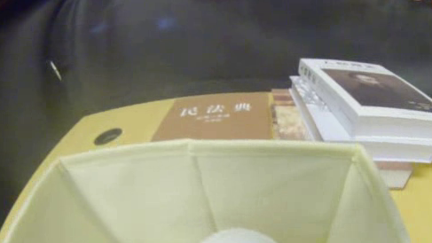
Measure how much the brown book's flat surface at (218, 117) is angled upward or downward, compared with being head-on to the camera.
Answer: 61 degrees up
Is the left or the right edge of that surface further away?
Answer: left
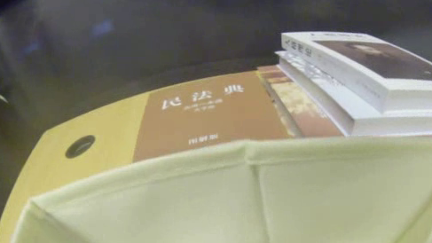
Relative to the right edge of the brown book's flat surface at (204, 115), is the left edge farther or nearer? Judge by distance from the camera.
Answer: farther
